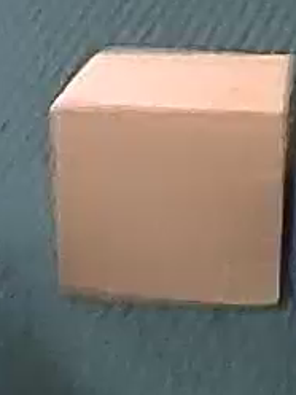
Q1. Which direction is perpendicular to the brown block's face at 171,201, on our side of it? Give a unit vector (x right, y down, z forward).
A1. [-0.21, 0.38, -0.90]

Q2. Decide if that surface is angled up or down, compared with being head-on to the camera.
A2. down

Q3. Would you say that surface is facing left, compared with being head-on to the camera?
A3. yep

